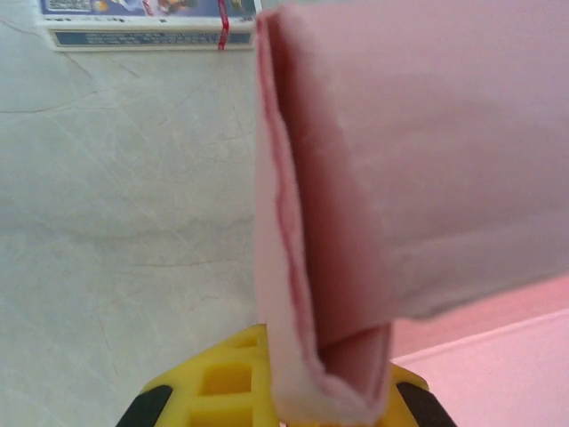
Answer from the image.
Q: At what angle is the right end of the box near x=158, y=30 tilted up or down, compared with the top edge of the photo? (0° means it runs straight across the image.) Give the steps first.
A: Ends: right x=260, y=29; left x=40, y=30
Result: 0 degrees.
